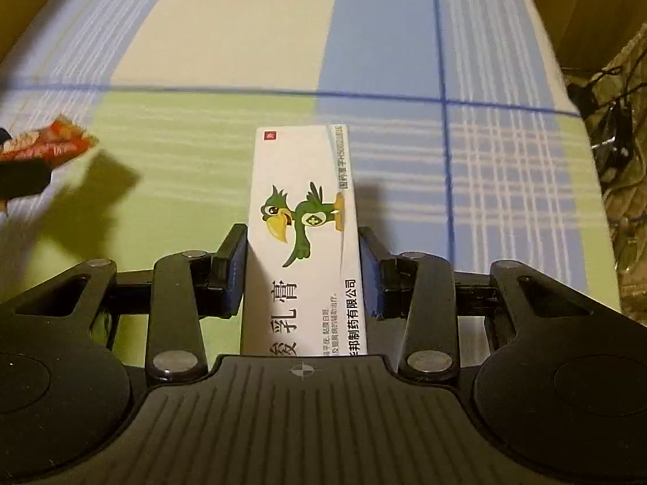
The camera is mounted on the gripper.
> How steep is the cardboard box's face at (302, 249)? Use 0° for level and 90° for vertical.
3 degrees.
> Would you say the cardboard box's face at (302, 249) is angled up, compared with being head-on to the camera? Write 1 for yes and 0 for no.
1
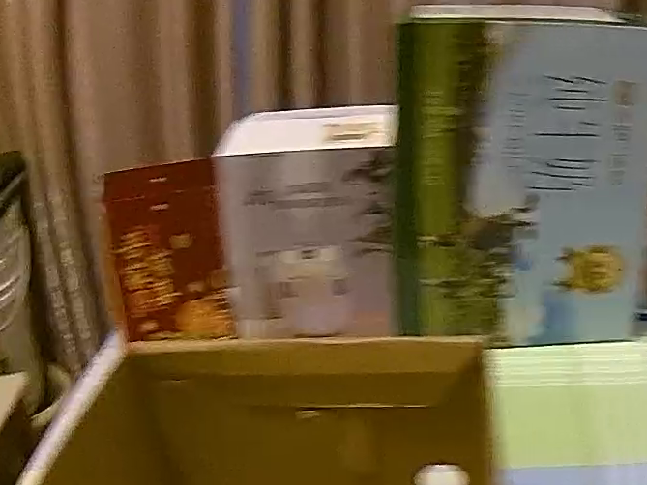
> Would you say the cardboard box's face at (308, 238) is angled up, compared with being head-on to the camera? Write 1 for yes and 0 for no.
0
